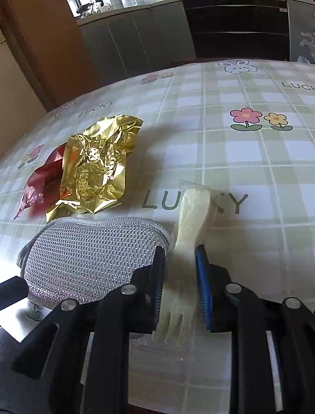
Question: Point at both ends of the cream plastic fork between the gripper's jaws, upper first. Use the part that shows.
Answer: [194, 187] and [171, 343]

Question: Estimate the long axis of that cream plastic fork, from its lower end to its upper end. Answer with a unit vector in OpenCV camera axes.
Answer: [0.20, -0.87, 0.45]

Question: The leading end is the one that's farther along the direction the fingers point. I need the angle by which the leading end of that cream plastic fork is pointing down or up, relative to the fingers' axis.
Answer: 46 degrees up.

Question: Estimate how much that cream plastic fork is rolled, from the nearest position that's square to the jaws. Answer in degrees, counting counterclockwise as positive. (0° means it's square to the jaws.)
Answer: -12

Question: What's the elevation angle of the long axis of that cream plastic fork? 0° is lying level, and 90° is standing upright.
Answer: 2 degrees.

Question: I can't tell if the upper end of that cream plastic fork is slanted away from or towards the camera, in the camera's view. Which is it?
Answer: Away.

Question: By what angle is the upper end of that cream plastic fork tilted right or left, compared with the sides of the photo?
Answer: 8 degrees right.

